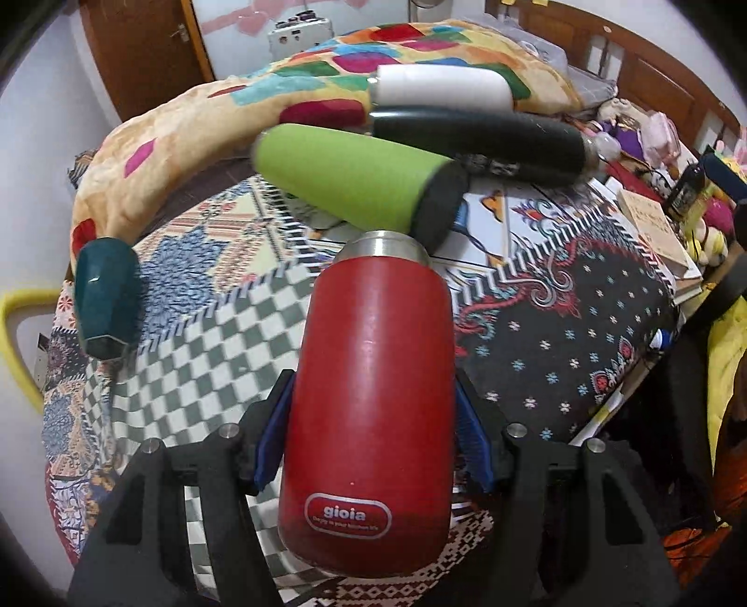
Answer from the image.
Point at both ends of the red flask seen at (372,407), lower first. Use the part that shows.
(363,577) and (381,231)
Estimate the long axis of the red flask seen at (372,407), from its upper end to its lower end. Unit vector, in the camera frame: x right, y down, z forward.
x=-0.05, y=0.85, z=-0.52
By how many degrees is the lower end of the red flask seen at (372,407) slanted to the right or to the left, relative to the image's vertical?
left by 3 degrees
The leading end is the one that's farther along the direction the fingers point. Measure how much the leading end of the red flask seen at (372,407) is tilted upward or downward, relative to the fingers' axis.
up by 43 degrees
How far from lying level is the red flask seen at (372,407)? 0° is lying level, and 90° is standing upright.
0 degrees
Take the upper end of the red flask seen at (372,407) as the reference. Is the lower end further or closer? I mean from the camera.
closer
